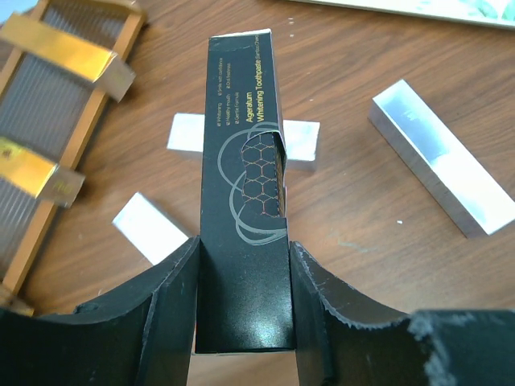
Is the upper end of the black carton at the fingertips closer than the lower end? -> no
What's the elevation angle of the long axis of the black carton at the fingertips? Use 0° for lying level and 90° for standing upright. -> 14°
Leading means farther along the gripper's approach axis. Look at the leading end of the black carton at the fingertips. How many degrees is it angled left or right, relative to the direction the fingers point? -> left by 2°
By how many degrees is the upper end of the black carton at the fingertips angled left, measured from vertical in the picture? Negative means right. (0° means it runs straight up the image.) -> 0
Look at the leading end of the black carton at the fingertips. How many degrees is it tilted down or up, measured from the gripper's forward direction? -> up by 15°
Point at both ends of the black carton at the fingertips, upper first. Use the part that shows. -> (242, 29) and (243, 352)
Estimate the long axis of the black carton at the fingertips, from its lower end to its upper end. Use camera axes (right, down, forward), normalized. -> (-0.02, -0.89, 0.46)
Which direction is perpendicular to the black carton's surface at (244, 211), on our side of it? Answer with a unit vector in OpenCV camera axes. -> (-0.14, -0.45, -0.88)
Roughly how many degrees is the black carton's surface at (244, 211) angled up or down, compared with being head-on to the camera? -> up by 24°
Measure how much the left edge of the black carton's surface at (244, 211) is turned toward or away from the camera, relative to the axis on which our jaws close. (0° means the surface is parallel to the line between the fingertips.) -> away by 8°
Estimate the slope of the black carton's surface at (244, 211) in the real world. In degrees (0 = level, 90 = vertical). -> 14°
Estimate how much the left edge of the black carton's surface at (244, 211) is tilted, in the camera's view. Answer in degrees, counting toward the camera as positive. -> -11
